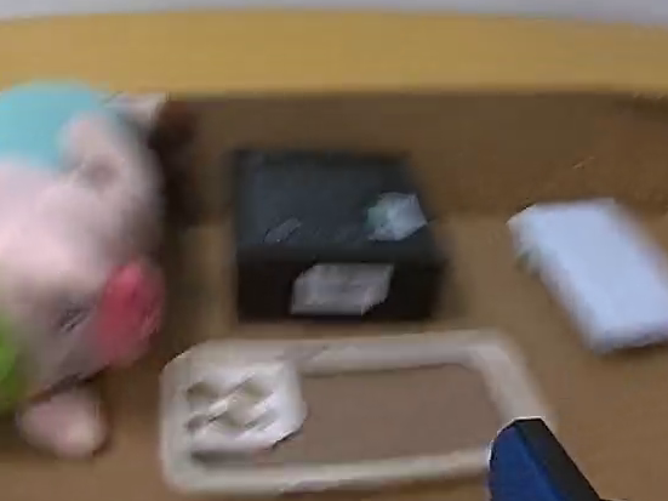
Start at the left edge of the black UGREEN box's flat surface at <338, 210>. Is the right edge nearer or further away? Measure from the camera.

Further away

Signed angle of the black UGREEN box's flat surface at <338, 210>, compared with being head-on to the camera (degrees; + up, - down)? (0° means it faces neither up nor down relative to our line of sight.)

58

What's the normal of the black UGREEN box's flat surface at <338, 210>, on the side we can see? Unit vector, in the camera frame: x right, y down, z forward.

x=0.13, y=-0.81, z=-0.57

